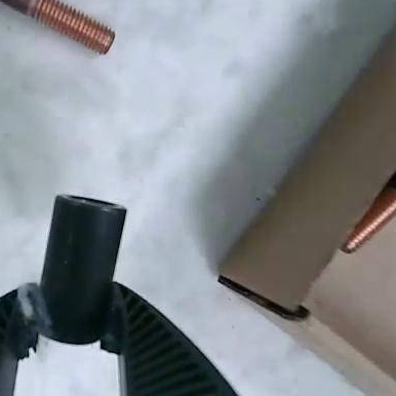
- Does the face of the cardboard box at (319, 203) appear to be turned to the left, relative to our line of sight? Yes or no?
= Yes.
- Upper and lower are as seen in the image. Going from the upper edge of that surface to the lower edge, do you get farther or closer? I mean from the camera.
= Closer.
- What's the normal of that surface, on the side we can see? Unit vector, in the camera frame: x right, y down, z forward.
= x=-0.74, y=-0.58, z=-0.35
